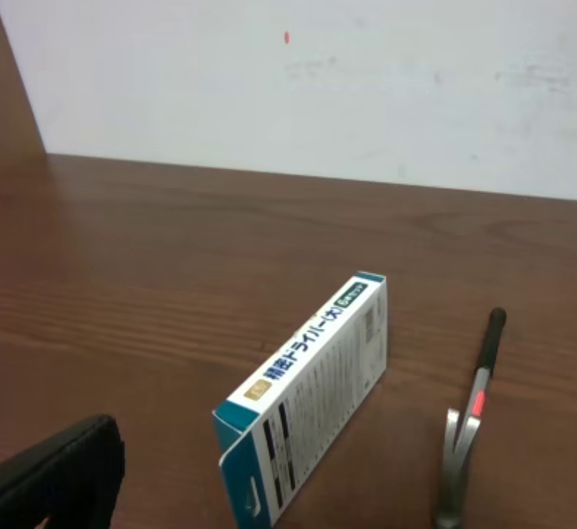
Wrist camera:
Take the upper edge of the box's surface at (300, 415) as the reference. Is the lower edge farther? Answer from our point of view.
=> yes
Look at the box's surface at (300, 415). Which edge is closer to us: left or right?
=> left
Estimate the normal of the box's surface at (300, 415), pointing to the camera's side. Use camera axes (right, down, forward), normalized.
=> x=0.80, y=0.22, z=-0.55
